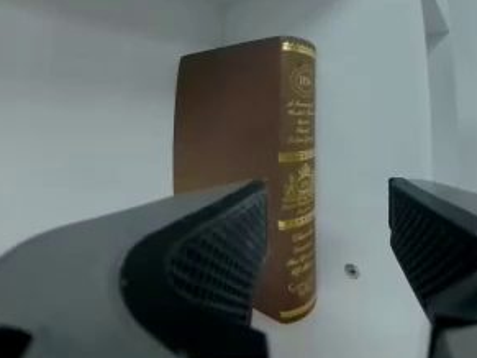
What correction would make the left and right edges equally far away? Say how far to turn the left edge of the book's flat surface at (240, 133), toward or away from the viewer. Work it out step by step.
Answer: Normal (right, down, forward): [-0.76, 0.19, -0.62]
Result: turn it 50° toward the viewer
